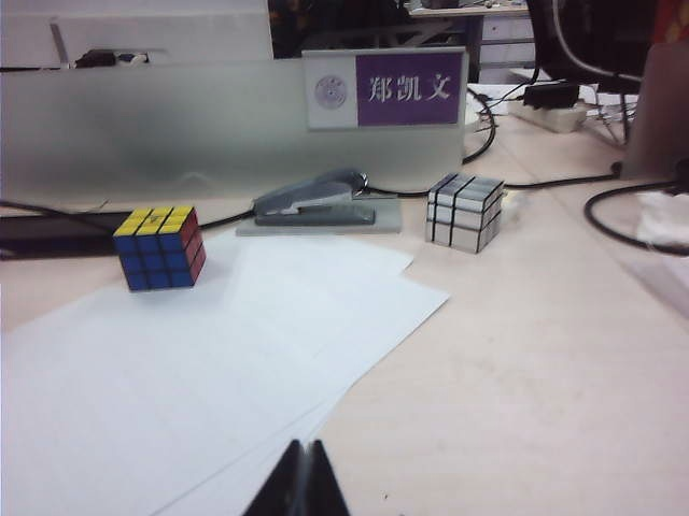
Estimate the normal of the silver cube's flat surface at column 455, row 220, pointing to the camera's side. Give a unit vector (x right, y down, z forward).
[-0.57, 0.41, -0.71]
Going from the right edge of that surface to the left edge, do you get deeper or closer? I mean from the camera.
deeper
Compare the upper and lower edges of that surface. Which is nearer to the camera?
upper
